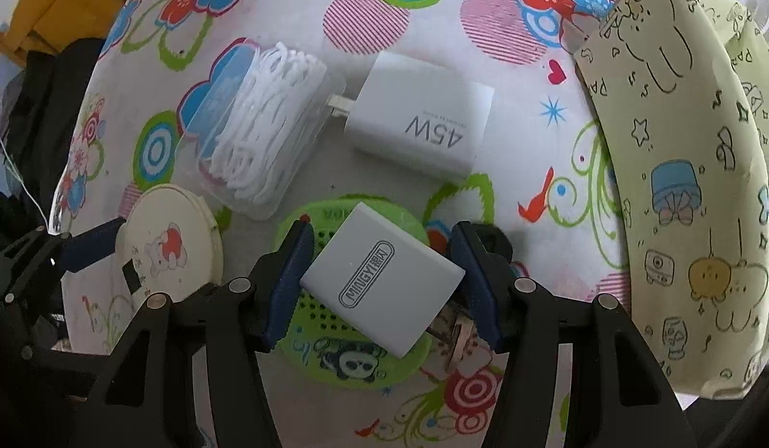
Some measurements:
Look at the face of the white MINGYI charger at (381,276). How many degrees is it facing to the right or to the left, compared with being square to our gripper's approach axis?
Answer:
Left by 6 degrees
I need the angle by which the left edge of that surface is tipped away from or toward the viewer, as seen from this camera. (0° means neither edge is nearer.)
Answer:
Away by 4 degrees
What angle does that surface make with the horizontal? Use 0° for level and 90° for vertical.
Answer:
4 degrees
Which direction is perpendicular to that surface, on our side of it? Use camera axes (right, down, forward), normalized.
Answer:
x=-0.07, y=-0.12, z=-0.99
